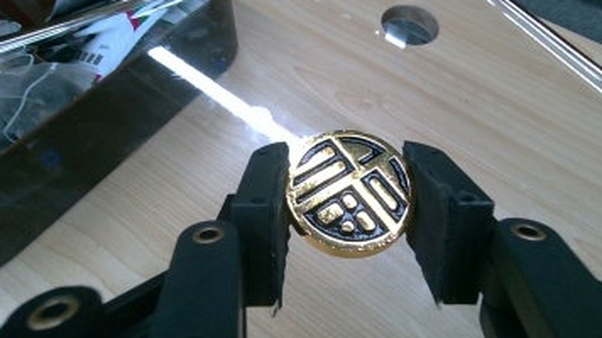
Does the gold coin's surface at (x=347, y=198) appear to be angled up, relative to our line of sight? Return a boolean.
True
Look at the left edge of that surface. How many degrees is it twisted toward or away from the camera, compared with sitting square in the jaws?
Away by 2°
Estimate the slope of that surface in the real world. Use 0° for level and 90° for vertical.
5°
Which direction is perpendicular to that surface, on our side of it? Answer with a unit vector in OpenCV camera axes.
x=-0.06, y=-0.43, z=-0.90
